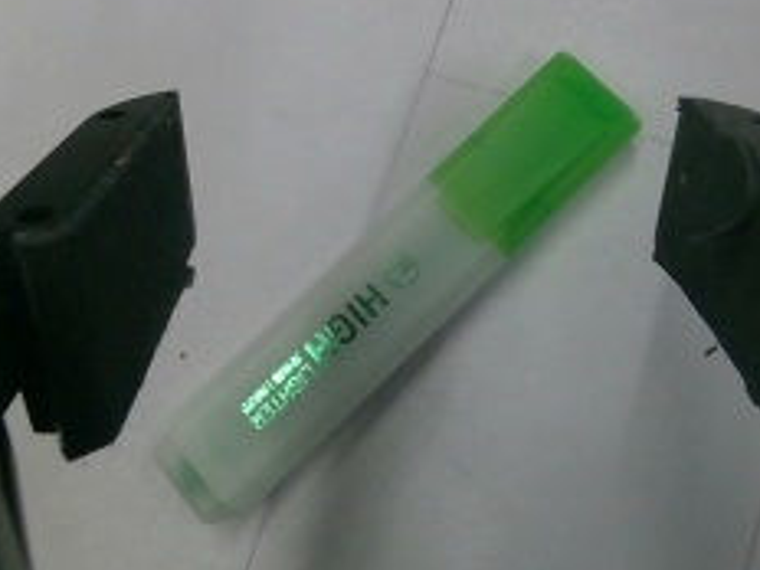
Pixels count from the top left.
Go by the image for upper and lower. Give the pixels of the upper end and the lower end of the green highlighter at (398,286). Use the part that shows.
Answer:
(601,82) and (185,499)
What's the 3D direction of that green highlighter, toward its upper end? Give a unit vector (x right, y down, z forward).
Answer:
[0.71, -0.71, -0.04]
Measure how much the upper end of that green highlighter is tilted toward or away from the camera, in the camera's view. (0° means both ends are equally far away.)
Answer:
Toward the camera by 1 degree.
